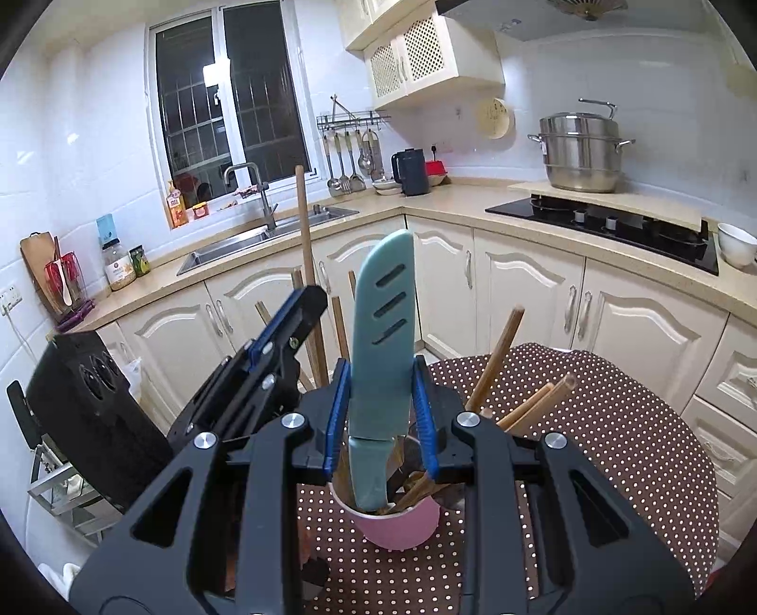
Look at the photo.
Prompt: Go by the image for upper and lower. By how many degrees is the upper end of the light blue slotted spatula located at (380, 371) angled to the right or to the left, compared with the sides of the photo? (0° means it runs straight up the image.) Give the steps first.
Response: Ends: upper (392, 228); lower (367, 511)
Result: 5° to the right.

